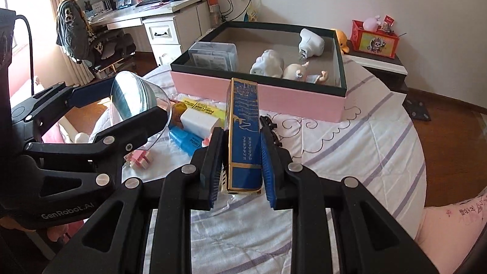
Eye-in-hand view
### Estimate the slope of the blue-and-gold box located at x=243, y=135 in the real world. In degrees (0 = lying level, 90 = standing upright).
15°

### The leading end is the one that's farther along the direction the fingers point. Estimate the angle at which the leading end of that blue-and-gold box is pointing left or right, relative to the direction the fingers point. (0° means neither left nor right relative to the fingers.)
Left by 2°

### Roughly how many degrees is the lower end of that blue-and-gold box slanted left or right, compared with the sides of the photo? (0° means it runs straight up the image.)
Right by 3°

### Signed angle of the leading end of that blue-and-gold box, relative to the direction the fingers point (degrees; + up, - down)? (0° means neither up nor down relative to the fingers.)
37

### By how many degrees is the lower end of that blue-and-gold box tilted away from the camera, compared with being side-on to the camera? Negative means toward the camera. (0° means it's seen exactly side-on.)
-26

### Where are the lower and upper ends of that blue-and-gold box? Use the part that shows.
x=246, y=192 and x=240, y=77

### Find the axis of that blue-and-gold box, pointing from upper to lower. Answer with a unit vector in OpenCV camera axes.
[0.04, 0.92, -0.39]

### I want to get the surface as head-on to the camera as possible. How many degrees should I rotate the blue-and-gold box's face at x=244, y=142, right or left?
Turn it left by 24°

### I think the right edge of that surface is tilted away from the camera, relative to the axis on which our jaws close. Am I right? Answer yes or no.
Yes

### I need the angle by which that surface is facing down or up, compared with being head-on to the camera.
Up by 22°

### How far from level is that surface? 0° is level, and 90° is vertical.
30°

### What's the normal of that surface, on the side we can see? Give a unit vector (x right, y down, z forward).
[0.38, -0.37, -0.85]

